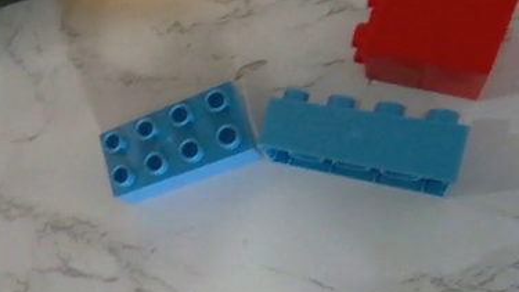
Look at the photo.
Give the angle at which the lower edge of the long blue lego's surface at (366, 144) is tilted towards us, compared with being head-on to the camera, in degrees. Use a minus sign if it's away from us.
14
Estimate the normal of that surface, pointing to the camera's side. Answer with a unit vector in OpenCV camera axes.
x=-0.18, y=-0.24, z=-0.96
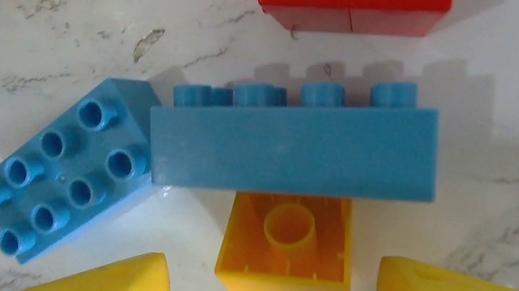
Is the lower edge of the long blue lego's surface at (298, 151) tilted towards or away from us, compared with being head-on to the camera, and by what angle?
away by 8 degrees
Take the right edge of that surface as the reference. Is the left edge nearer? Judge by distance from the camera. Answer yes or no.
no
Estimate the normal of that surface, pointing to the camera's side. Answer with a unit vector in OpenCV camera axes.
x=-0.26, y=0.12, z=-0.96
